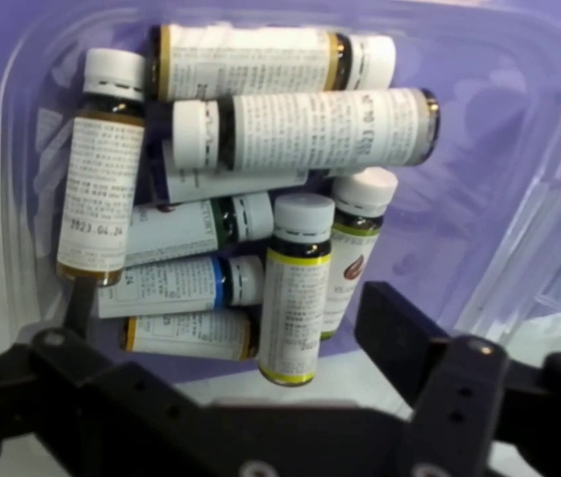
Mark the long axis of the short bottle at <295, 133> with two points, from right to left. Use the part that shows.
<439, 126> and <172, 138>
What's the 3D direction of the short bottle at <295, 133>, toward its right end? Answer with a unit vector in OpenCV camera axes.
x=0.98, y=-0.03, z=0.21
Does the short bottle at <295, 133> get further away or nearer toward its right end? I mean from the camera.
Further away
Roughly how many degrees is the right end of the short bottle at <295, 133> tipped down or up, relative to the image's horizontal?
3 degrees up
